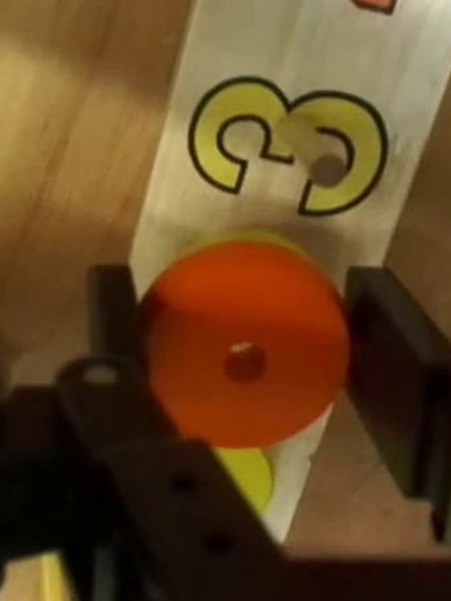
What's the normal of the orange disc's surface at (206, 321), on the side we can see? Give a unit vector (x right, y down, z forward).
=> (0.14, 0.32, -0.94)
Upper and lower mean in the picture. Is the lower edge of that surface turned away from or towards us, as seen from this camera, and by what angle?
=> 20° away from us
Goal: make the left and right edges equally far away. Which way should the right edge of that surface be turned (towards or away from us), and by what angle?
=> turn it 8° towards us
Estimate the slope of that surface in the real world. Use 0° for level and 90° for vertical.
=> 7°
